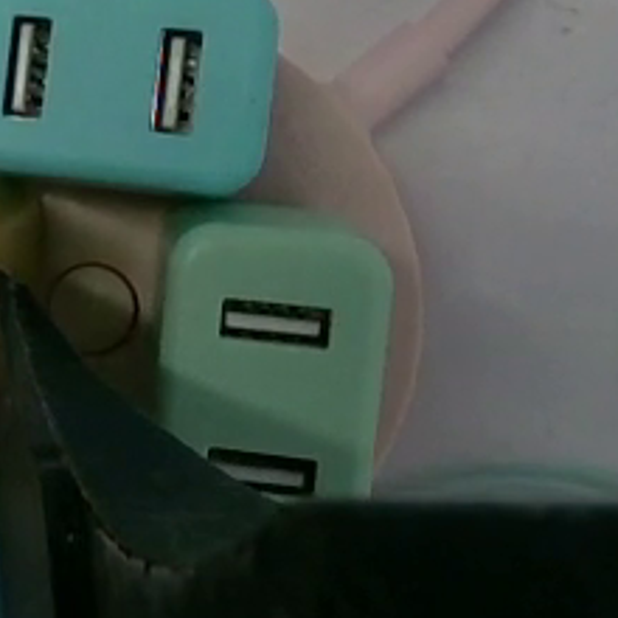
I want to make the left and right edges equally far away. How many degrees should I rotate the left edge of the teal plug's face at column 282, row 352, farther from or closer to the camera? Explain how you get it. Normal (right, down, forward): [0.12, 0.11, -0.99]
Result: Turn it 6° farther from the camera.
